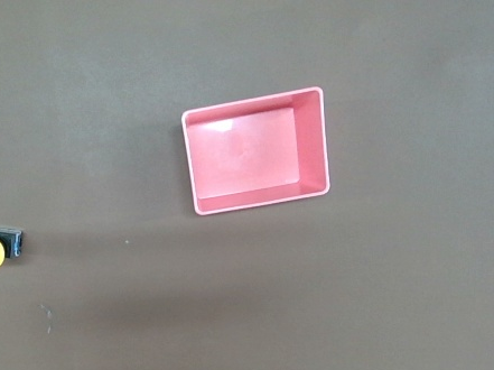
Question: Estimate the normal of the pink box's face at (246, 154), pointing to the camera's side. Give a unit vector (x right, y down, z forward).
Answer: (0.21, 0.08, -0.98)

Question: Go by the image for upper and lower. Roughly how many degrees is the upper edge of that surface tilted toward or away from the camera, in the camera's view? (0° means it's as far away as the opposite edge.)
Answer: Toward by 1 deg.

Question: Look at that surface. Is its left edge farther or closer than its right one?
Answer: Closer.

